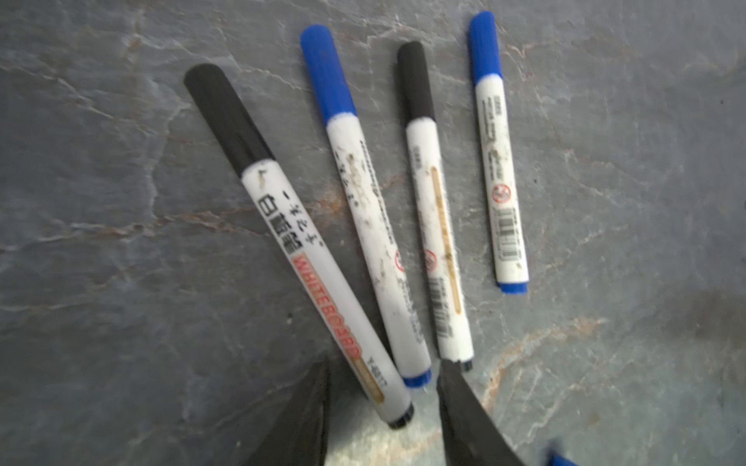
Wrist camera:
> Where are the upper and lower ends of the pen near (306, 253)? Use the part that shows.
(195, 66) and (407, 422)
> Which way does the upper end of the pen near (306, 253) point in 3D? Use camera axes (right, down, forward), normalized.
(-0.52, -0.85, -0.09)
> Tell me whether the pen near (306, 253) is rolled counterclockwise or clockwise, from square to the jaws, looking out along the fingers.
CCW.
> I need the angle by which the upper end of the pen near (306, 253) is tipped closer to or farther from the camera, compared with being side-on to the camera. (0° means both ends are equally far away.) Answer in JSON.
{"direction": "closer", "degrees": 2}
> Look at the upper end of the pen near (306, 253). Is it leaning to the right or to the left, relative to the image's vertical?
Left.
